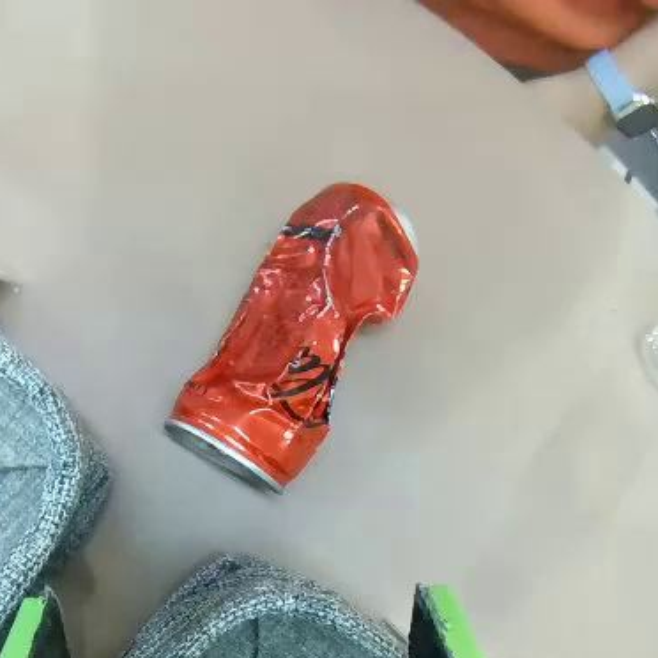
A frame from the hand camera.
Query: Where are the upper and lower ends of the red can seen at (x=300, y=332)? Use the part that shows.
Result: (x=376, y=194) and (x=223, y=469)
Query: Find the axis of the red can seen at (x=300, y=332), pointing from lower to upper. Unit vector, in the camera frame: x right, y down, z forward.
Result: x=0.43, y=-0.79, z=0.45
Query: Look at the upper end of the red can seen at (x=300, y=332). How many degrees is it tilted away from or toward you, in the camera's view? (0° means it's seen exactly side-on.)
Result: 27° away
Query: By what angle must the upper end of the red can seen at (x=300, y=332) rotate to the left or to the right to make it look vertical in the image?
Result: turn it 29° left
